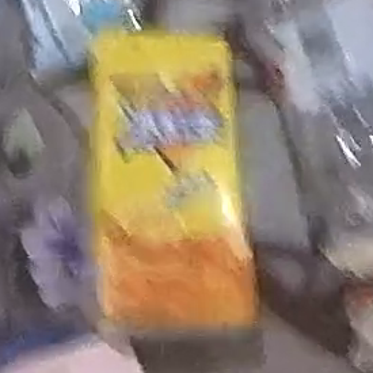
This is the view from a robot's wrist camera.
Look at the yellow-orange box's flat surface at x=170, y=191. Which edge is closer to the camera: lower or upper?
The lower edge
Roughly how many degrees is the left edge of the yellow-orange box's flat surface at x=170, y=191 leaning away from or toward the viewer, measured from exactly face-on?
7 degrees toward the viewer
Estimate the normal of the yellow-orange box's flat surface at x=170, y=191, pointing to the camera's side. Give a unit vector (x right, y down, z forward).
[0.14, -0.33, -0.93]
